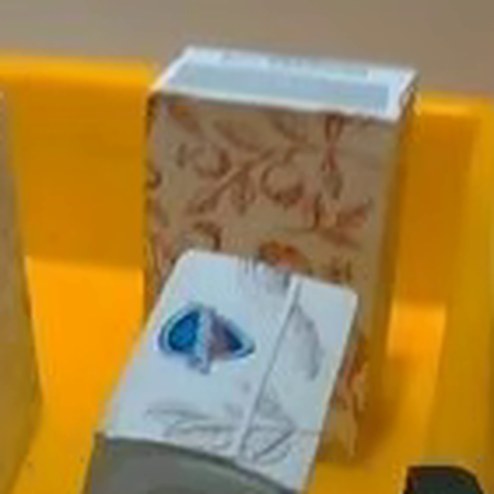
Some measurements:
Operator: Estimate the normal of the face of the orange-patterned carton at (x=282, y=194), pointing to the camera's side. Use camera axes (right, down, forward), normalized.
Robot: x=-0.22, y=0.44, z=-0.87
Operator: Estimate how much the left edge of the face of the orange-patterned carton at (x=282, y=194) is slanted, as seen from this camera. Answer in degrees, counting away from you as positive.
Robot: 13
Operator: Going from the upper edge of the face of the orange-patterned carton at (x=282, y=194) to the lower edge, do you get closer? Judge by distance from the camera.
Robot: no
